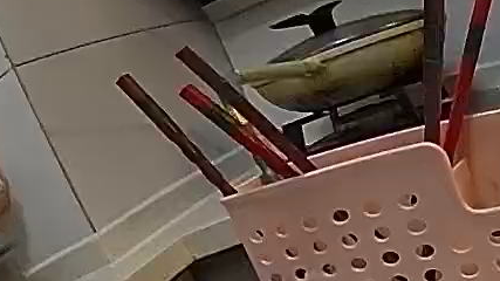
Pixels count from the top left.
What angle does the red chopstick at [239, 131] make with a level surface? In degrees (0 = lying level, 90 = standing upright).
64°.

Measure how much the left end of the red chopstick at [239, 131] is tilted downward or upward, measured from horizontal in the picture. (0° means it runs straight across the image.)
Up by 39°.

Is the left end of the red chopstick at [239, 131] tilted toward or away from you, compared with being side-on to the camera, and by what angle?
Away by 6°.

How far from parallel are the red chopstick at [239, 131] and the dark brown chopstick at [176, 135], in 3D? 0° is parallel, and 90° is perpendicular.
8°.

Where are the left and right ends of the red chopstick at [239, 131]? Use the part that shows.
[183, 86] and [295, 177]

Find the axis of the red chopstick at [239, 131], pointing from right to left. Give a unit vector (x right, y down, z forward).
(-0.74, -0.67, 0.09)

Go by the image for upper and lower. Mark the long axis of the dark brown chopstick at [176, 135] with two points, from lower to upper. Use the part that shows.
[233, 195] and [119, 76]

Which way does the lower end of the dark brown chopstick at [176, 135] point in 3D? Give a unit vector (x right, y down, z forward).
(0.65, 0.76, -0.02)

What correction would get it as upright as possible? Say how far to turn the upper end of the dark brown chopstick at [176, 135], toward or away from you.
Turn it toward me by 6°.

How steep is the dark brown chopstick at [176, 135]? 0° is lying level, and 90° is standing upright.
72°.

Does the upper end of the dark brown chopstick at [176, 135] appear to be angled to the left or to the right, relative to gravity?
Left.

